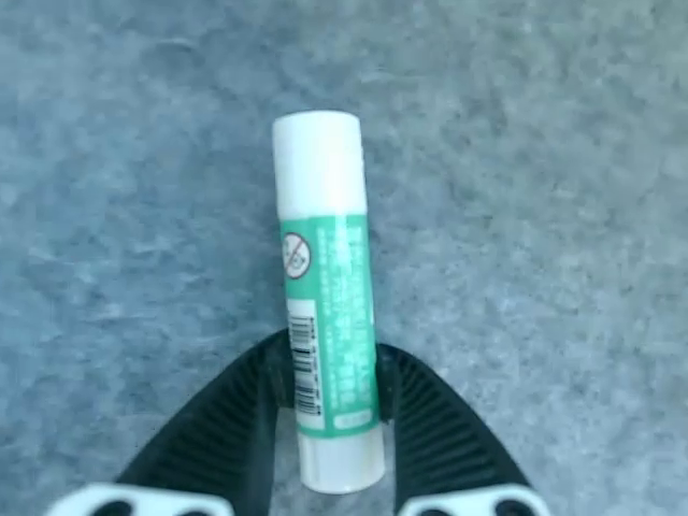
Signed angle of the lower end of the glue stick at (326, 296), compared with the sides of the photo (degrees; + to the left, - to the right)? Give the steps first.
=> Ends: lower (342, 493); upper (310, 111)
Result: -5
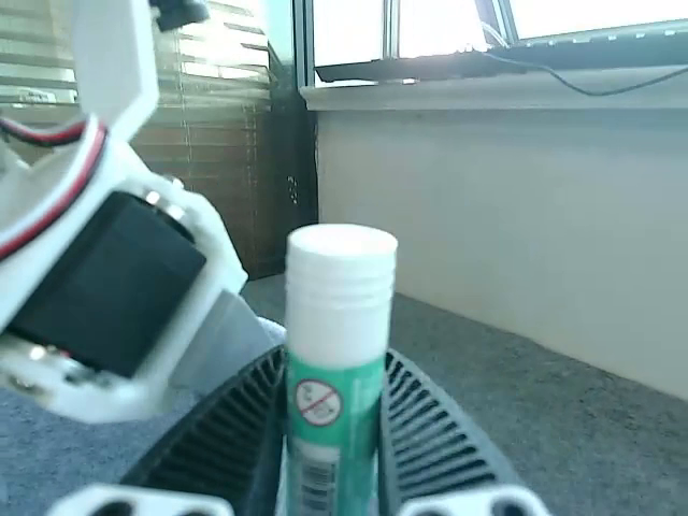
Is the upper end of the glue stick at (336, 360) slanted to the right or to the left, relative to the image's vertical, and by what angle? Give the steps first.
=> Ends: upper (343, 224); lower (329, 515)
Result: 3° right
